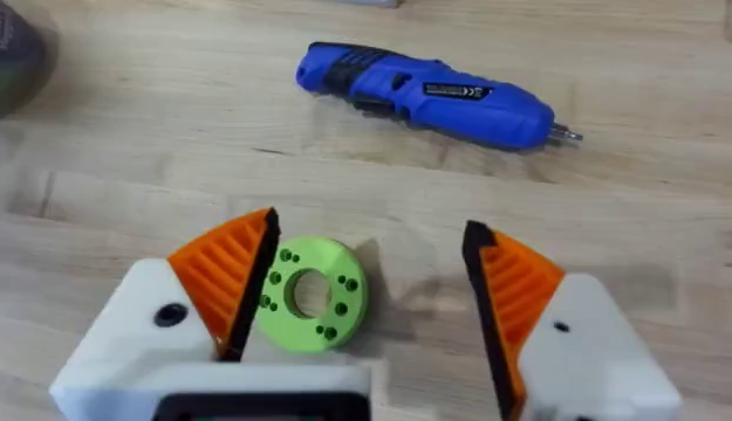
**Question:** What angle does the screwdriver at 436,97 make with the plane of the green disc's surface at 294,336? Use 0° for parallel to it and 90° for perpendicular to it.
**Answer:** 2°

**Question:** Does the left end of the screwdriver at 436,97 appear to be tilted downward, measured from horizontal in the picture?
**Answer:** No

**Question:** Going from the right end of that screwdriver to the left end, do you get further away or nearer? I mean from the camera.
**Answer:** Further away

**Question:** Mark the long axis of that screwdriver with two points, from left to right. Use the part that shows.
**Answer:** 300,55 and 581,141

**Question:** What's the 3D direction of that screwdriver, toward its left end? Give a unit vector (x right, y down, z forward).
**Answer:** (-0.89, -0.36, 0.27)

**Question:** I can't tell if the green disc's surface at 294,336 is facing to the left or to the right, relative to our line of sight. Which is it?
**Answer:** Left

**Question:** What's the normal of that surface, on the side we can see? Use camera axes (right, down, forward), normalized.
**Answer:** (-0.17, -0.20, -0.97)

